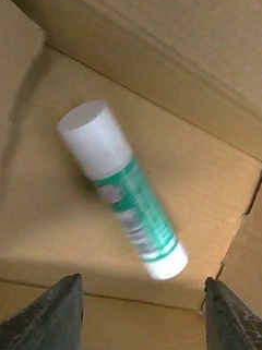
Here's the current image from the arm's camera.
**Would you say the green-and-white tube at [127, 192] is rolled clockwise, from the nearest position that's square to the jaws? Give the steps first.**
Ends: upper [79, 104]; lower [174, 277]
Axis, lower to upper (right, down, forward): [-0.41, -0.77, -0.49]
Fingers: [0.06, -0.69, 0.72]
Result: No.

